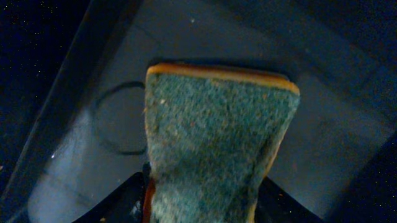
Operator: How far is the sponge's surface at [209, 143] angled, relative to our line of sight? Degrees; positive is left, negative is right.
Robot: 1
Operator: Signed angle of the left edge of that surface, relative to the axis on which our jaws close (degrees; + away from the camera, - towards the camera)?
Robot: 4
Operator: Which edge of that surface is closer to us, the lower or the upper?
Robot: upper
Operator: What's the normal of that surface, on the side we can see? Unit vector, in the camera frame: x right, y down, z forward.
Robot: (-0.07, 0.10, -0.99)
